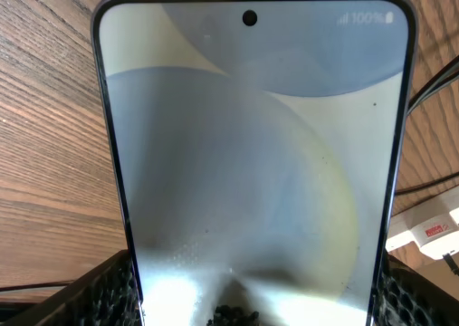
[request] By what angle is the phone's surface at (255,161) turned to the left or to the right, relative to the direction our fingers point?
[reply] 2° to the left
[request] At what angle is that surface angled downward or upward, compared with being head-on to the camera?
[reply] 18° downward
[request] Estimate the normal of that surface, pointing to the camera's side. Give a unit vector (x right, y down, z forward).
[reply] (-0.14, 0.32, -0.94)
